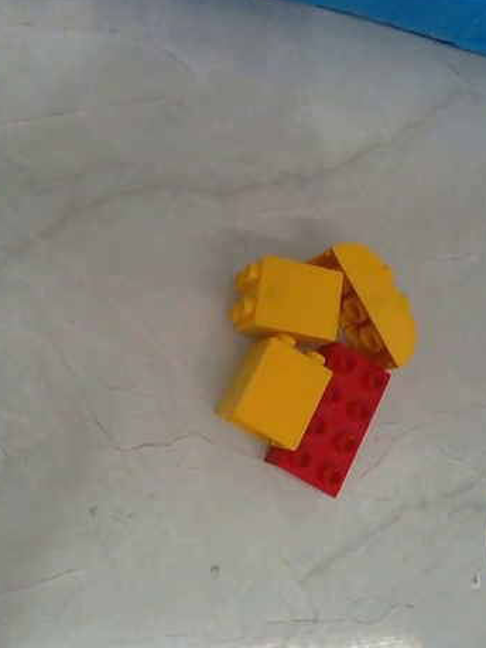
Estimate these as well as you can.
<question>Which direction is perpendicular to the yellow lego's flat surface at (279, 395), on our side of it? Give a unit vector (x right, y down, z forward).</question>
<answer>x=0.26, y=-0.11, z=-0.96</answer>
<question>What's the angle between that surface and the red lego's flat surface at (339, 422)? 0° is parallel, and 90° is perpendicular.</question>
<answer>4 deg.</answer>
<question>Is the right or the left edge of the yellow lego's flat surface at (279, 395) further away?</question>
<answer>Right.</answer>
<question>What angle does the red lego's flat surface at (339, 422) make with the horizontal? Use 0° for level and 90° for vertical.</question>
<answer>4 deg.</answer>
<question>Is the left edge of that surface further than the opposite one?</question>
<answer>No.</answer>
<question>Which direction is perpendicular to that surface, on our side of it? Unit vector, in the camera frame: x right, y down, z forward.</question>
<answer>x=0.33, y=-0.09, z=-0.94</answer>
